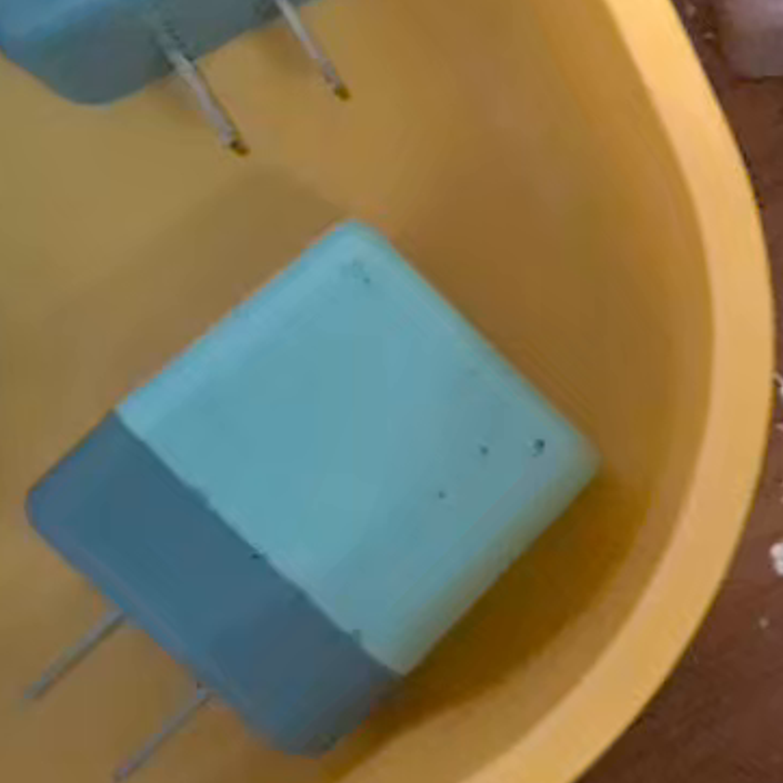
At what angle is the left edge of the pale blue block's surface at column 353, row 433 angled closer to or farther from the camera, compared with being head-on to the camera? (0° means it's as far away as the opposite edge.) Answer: farther from the camera by 8 degrees
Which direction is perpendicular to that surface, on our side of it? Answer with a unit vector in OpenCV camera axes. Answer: [-0.11, -0.03, -0.99]
